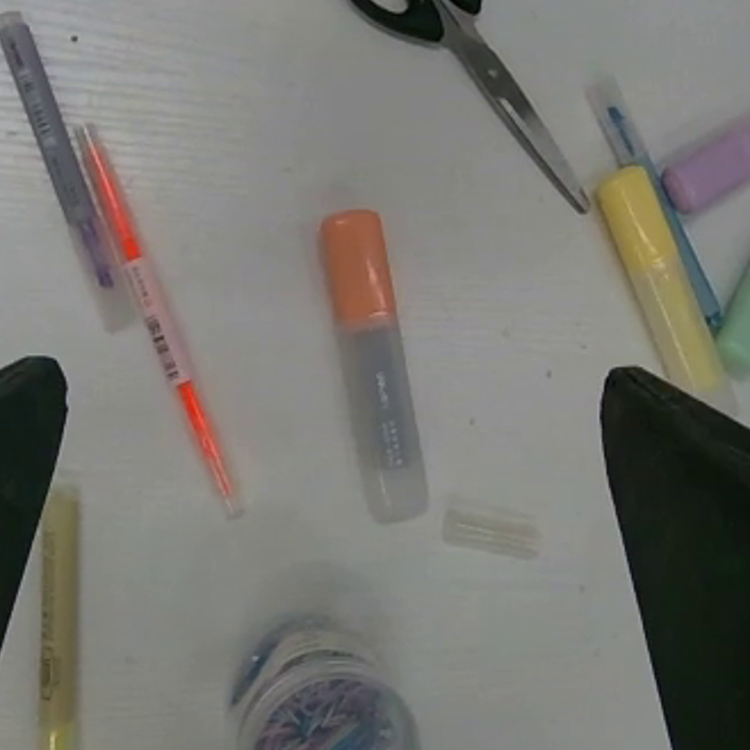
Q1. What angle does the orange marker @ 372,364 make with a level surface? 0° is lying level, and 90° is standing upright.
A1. 5 degrees

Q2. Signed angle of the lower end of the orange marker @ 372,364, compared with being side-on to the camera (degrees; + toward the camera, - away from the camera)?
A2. -7

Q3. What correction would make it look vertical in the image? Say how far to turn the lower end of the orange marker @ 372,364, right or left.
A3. turn it left by 11 degrees

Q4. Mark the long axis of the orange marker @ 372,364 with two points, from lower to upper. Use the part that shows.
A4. 401,522 and 344,211

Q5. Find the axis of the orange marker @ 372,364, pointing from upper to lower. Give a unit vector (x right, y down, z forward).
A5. x=0.18, y=0.97, z=0.14

